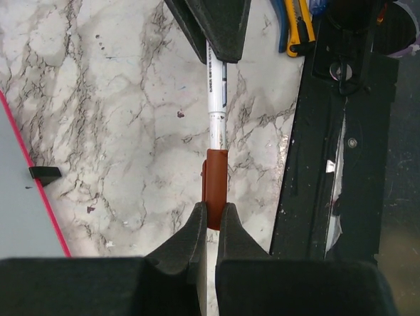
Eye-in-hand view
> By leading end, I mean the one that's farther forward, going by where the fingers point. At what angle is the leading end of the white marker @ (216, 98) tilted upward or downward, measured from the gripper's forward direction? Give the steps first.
Ends: upper (214, 41); lower (219, 149)
Axis, lower to upper (right, down, forward): x=-0.05, y=-1.00, z=0.00
Fingers: x=0.05, y=-0.73, z=0.69
Result: 43° up
